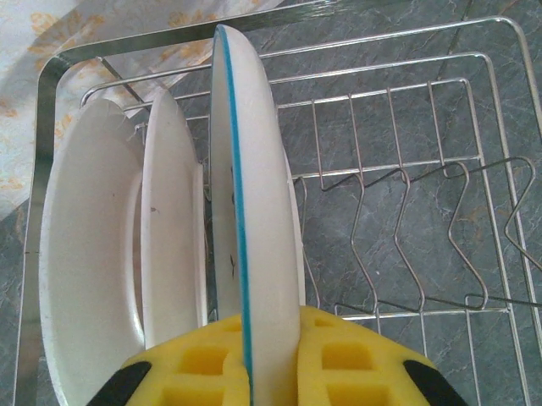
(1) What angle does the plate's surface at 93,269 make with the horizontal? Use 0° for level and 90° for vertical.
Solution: 85 degrees
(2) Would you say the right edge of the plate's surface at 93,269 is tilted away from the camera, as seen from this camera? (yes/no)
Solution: yes
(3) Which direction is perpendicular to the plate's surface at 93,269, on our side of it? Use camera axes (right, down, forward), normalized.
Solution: [0.96, -0.10, -0.26]
